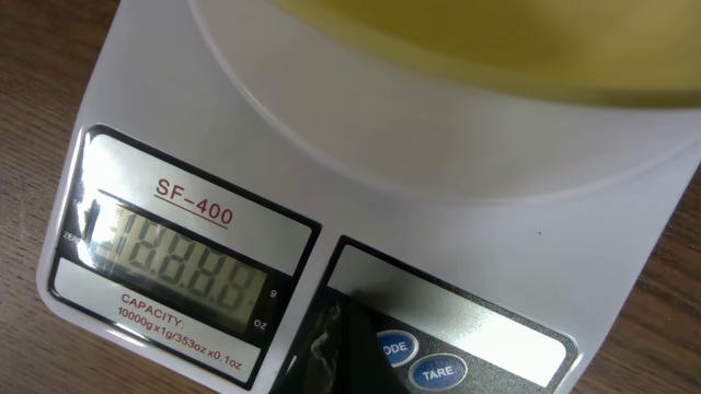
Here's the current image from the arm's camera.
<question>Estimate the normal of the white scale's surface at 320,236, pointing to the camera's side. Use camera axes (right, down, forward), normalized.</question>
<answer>[-0.10, 0.14, -0.98]</answer>
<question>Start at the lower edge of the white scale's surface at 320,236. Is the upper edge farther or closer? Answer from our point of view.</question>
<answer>Closer.</answer>
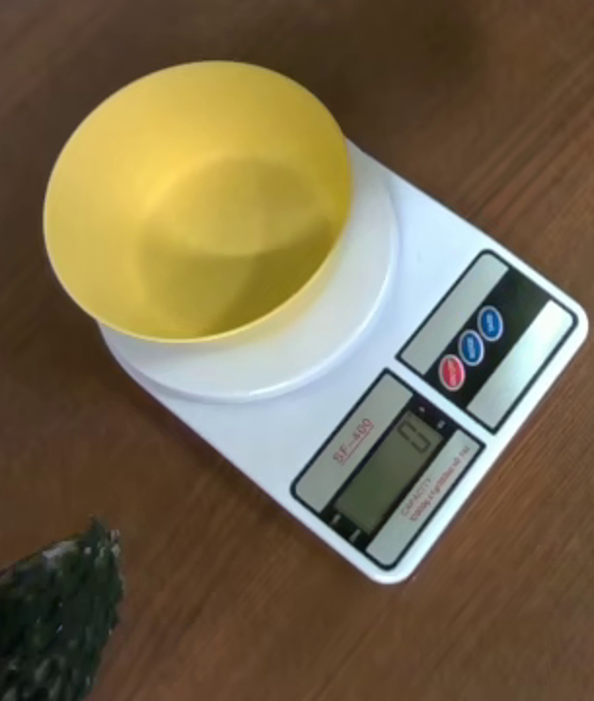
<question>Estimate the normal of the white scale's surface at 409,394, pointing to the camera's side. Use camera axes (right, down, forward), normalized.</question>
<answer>[-0.14, -0.23, -0.96]</answer>
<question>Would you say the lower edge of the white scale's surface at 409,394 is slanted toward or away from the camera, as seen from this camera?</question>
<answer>Toward.</answer>
